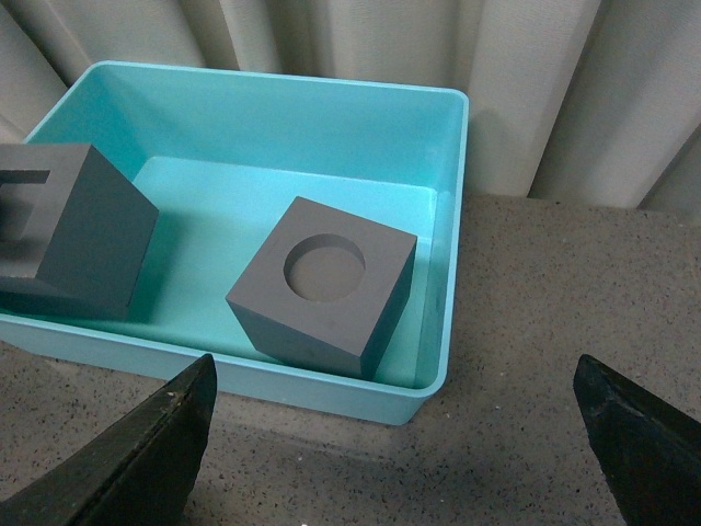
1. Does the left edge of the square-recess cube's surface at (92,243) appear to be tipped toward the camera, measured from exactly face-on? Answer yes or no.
yes
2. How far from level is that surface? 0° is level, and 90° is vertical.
80°
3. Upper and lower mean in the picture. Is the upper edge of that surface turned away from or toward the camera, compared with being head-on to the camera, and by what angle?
away by 3°
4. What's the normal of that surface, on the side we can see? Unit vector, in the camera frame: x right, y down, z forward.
(0.97, -0.01, -0.24)
